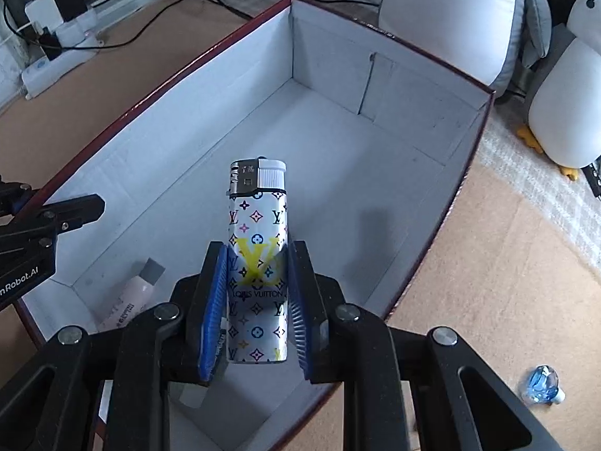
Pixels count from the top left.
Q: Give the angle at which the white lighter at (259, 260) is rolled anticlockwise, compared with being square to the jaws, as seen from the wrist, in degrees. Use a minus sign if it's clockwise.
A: 1
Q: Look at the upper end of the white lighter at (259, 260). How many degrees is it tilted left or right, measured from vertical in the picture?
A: Left by 1 degree
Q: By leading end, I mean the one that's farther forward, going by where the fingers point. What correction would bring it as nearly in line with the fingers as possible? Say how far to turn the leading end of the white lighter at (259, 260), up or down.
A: Turn it down by 55 degrees
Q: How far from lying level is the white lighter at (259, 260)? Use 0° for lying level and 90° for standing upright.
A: 12 degrees
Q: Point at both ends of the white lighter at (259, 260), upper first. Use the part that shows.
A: (258, 156) and (260, 363)
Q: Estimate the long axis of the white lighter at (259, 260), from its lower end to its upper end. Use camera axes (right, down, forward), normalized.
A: [-0.05, -0.98, 0.17]
